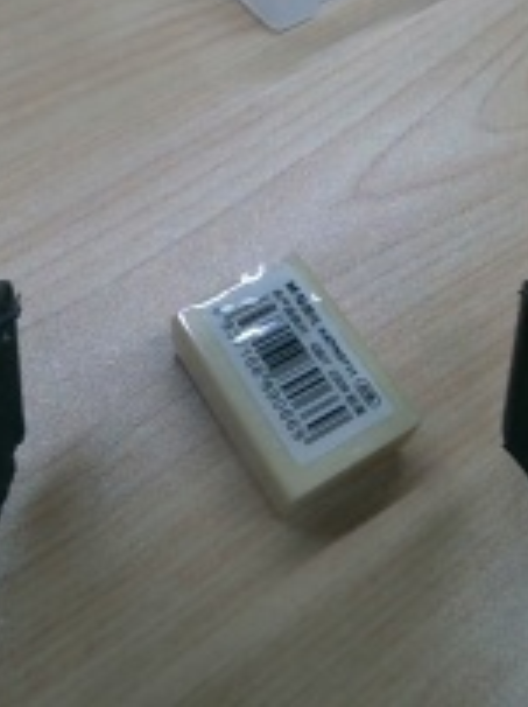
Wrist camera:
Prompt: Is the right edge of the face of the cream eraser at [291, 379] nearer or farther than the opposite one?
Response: farther

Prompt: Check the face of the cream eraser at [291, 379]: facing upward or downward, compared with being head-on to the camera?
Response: up

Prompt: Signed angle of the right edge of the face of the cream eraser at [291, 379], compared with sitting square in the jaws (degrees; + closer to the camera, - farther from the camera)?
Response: -1

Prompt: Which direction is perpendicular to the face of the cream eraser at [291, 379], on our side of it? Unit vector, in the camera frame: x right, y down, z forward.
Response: (0.10, -0.34, -0.94)

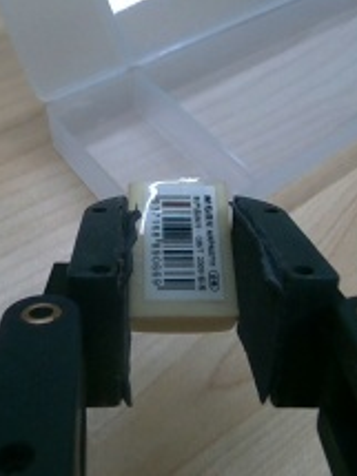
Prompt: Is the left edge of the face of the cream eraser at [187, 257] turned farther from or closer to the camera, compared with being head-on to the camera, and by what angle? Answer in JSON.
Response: {"direction": "closer", "degrees": 8}

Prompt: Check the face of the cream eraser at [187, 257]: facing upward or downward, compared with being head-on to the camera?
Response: up

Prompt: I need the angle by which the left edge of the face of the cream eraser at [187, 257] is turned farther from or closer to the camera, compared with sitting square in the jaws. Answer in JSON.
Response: {"direction": "closer", "degrees": 2}

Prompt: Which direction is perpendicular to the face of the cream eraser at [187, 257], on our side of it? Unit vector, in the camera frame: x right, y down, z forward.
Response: (0.11, -0.49, -0.87)

